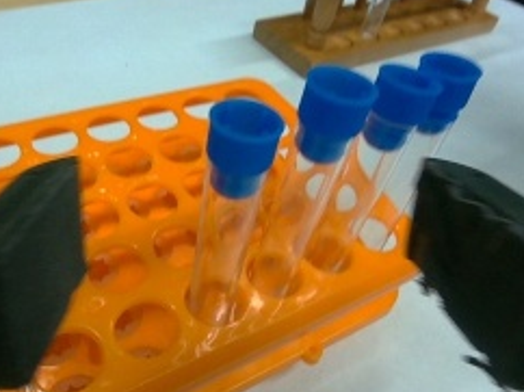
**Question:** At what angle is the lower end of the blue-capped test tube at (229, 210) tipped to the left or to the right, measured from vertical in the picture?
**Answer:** Left by 10°

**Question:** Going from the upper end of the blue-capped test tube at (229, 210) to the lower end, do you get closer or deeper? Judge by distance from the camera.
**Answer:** Deeper

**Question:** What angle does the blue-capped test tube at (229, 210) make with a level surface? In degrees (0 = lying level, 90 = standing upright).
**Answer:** 88°

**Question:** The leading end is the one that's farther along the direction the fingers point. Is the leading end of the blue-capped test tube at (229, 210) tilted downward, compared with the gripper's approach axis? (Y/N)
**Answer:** Y

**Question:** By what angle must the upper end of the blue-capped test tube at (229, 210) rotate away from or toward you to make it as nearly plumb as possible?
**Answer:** Turn it toward me by 2°

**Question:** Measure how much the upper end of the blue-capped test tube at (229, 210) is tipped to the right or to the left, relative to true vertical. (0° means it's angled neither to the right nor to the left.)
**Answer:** Left by 2°

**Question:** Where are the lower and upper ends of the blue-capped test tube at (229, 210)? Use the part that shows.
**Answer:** (208, 323) and (249, 100)

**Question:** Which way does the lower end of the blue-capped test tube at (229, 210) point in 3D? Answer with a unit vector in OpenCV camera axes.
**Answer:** (-0.17, 0.72, 0.68)

